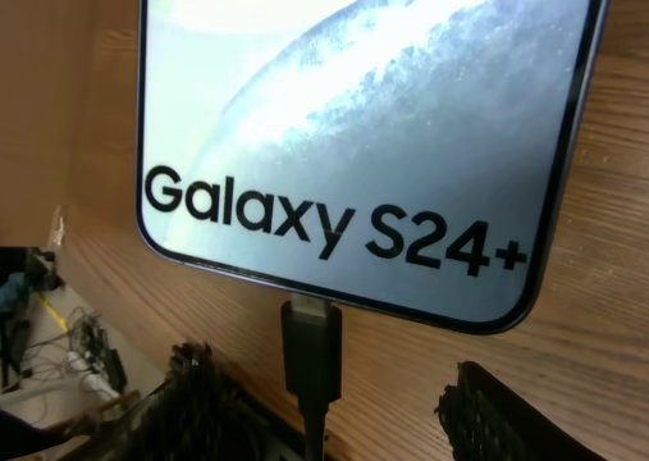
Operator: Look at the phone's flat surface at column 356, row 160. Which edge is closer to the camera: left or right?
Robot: Right
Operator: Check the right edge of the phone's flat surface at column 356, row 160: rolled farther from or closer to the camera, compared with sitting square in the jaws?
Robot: Closer
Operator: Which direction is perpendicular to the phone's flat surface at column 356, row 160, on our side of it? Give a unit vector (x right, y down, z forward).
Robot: [-0.35, 0.15, -0.92]
